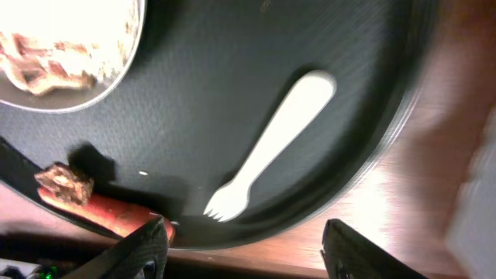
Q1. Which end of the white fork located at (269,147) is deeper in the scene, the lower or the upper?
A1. the lower end

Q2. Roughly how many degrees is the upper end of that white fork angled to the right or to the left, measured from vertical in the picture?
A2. to the right by 38°

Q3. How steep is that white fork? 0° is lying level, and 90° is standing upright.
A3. 0°

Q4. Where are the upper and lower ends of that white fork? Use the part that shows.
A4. (326,72) and (213,220)

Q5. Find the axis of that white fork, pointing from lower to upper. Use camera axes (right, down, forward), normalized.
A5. (0.50, -0.72, -0.49)

